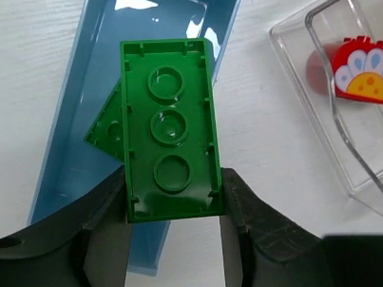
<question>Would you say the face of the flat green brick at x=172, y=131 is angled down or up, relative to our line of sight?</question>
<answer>up</answer>
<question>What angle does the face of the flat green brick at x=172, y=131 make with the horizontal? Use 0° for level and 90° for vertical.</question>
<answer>23°</answer>
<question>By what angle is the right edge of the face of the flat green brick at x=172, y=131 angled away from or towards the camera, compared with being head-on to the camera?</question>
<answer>away by 1°</answer>
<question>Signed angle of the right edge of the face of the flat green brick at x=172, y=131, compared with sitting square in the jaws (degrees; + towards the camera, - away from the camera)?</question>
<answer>-4</answer>
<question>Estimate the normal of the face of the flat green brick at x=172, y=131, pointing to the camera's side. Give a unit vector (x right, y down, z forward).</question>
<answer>(0.07, -0.19, -0.98)</answer>
